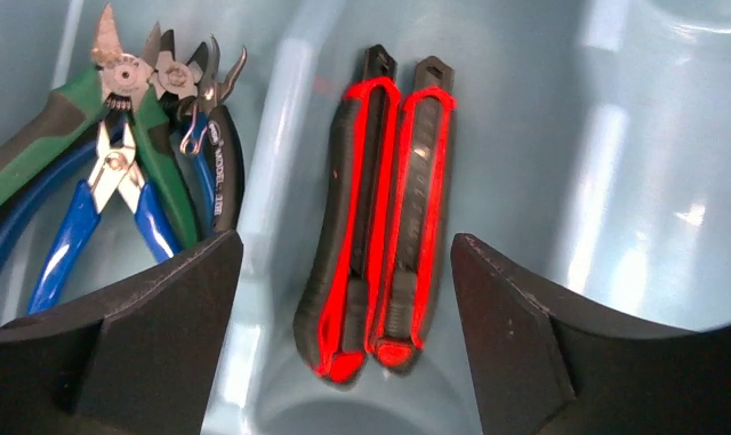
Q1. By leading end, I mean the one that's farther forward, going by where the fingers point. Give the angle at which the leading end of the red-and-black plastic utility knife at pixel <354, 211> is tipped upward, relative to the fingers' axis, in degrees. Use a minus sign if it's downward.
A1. 32

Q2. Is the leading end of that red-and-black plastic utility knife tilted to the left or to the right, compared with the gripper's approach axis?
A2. to the right

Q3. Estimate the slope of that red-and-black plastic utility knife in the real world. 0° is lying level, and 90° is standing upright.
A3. 8°

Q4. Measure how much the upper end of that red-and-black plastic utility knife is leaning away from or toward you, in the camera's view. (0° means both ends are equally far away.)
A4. away from me by 6°

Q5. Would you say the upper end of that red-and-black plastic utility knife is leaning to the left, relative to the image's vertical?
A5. no

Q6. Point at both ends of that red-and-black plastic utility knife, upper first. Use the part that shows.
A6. <380, 45> and <327, 382>

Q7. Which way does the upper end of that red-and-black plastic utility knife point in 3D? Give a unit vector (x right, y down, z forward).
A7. [0.15, -0.99, 0.07]

